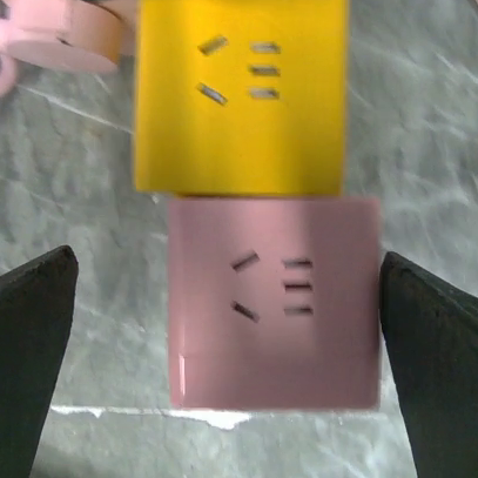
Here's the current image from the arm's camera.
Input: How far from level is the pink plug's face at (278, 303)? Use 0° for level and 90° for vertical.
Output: 3°
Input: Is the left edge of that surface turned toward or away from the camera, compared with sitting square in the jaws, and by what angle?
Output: 1° toward the camera
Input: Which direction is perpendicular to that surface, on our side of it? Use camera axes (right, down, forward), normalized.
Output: x=0.00, y=0.05, z=-1.00
